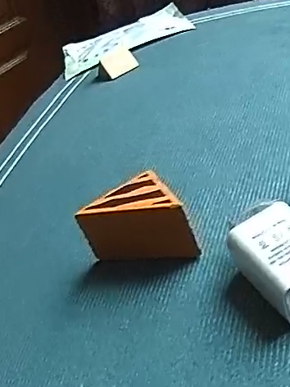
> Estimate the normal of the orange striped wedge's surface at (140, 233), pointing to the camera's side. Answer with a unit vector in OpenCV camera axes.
(-0.36, 0.60, -0.72)
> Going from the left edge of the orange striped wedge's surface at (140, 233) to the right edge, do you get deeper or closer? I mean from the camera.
closer
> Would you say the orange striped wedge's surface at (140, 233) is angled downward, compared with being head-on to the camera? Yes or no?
yes
